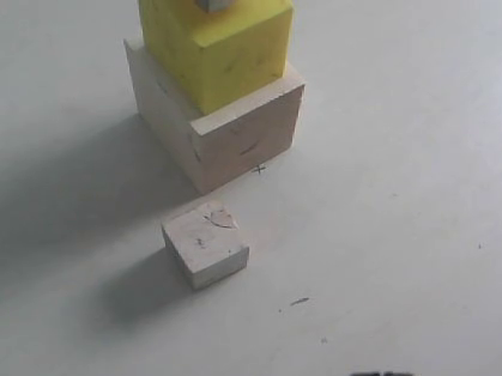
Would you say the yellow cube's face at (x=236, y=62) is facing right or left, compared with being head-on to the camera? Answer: right
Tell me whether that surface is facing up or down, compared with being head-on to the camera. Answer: down
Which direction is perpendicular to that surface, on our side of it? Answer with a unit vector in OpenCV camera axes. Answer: x=0.57, y=0.74, z=-0.35
